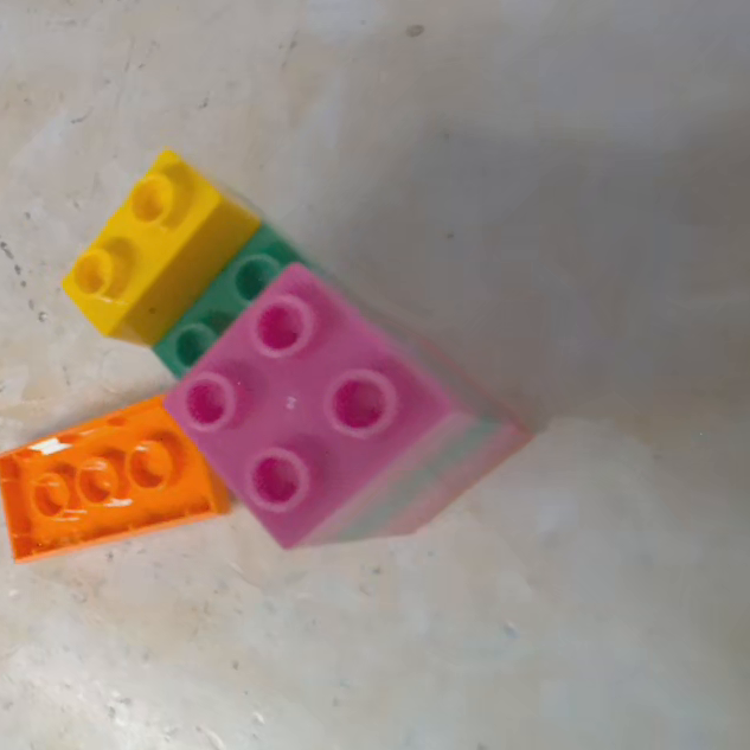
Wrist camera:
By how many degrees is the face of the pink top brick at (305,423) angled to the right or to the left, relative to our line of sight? 12 degrees left
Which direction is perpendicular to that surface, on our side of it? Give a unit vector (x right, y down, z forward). [-0.15, -0.04, -0.99]
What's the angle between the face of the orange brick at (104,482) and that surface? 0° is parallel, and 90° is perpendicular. 7 degrees
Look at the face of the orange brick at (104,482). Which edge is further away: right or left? left
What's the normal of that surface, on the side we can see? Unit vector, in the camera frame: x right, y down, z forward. [-0.26, -0.07, -0.96]
